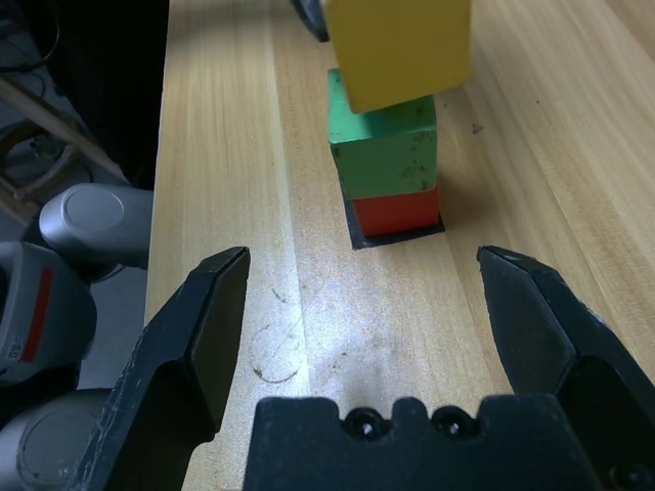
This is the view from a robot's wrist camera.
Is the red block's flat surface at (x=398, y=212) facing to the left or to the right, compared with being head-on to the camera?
to the right
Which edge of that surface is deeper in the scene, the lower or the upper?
the lower edge
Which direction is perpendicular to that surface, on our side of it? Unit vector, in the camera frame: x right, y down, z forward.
x=0.09, y=0.88, z=-0.47
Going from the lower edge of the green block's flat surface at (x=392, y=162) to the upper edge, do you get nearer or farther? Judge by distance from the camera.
nearer
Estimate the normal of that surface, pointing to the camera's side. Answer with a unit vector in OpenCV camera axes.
x=0.01, y=0.89, z=-0.46
